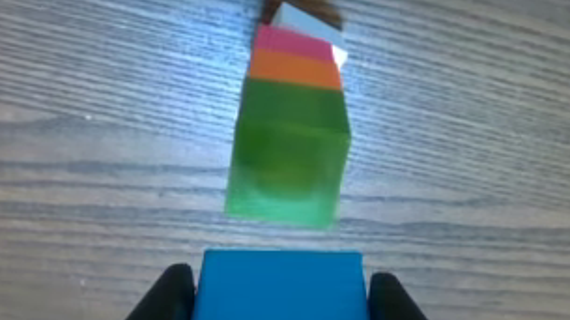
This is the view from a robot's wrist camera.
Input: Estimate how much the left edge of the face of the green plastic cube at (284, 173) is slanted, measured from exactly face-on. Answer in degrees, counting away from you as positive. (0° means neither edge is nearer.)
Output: 3
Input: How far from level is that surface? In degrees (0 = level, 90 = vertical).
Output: 6 degrees
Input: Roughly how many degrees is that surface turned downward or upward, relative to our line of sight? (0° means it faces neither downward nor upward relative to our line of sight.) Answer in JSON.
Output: {"direction": "down", "degrees": 23}
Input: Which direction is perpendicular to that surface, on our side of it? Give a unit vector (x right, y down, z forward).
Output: (-0.05, 0.36, -0.93)
